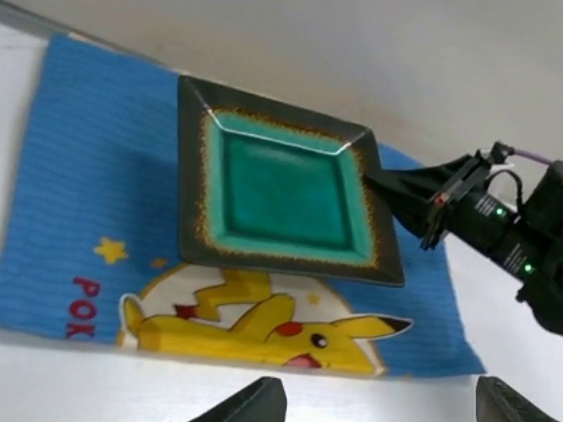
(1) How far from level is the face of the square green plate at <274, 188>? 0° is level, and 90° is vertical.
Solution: 6°
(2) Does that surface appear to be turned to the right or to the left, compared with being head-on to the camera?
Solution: right
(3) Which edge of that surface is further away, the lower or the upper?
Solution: upper
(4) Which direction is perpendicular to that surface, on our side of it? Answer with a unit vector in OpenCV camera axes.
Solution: x=0.33, y=-0.57, z=-0.75
